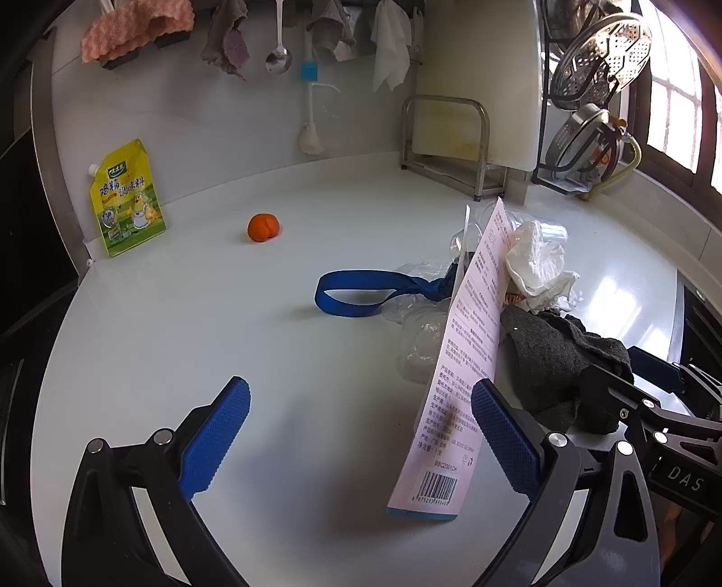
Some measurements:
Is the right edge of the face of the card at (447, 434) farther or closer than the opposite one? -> farther
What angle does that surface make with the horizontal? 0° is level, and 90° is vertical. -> 48°
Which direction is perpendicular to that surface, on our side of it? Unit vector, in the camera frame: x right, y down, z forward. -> x=0.59, y=-0.25, z=-0.77
